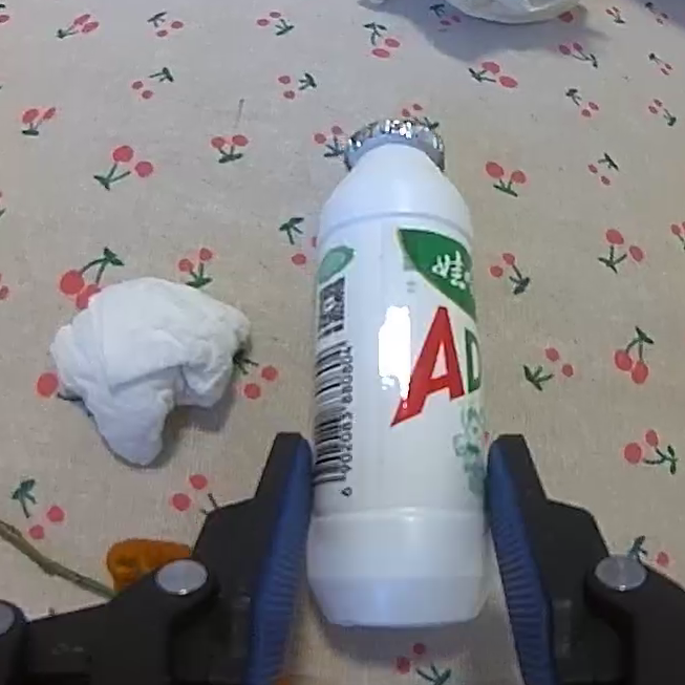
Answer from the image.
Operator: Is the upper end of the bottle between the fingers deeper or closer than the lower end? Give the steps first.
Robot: Ends: upper (396, 135); lower (402, 628)
Axis, lower to upper (right, down, forward): x=0.03, y=-0.91, z=0.42
Result: deeper
